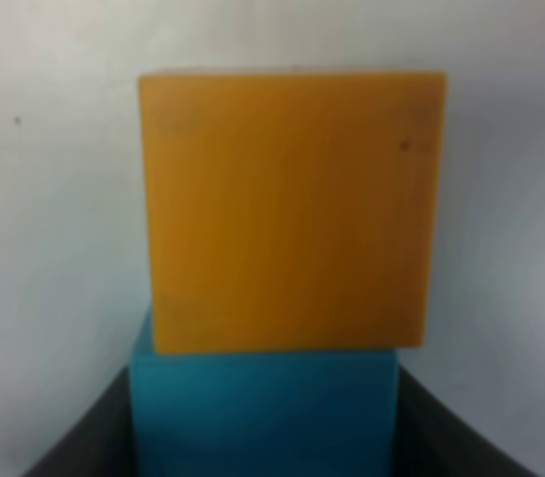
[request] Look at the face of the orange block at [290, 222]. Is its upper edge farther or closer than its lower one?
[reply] closer
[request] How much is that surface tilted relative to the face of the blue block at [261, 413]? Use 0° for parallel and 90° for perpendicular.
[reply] 3°
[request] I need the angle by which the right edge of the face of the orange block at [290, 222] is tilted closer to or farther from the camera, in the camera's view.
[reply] farther from the camera by 7°
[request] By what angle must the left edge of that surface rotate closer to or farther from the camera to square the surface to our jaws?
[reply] turn it farther from the camera by 1°
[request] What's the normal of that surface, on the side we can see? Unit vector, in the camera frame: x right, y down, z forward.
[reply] x=0.09, y=0.32, z=-0.94
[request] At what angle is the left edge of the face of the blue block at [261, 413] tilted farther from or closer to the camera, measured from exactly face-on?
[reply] closer to the camera by 3°
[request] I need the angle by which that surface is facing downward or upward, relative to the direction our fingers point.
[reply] upward by 6°
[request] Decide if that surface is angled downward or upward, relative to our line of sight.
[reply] downward
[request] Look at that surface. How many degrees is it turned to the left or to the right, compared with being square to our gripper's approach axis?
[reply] 0°
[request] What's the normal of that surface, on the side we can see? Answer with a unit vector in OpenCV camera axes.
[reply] x=0.07, y=0.28, z=-0.96
